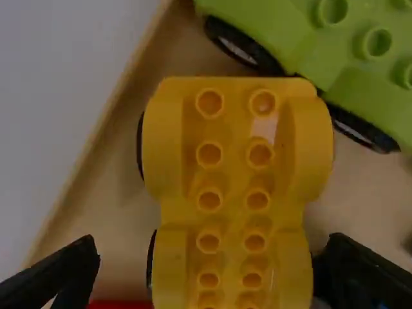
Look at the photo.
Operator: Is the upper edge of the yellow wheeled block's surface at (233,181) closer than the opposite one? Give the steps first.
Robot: Normal (right, down, forward): (0.00, 0.24, -0.97)
Result: yes
